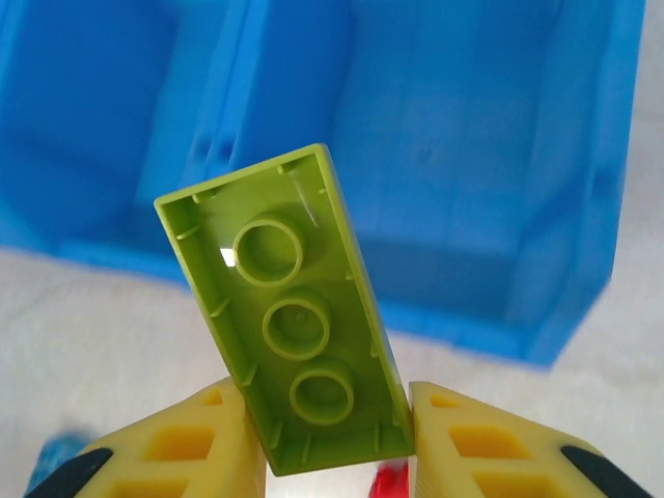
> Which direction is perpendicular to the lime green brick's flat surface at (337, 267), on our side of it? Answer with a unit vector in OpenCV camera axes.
x=-0.09, y=0.23, z=-0.97
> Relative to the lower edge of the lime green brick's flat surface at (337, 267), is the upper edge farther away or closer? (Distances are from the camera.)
Closer
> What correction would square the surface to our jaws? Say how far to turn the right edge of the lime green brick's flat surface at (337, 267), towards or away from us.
Turn it away from us by 5°
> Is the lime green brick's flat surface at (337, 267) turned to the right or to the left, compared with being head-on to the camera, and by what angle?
Left by 5°
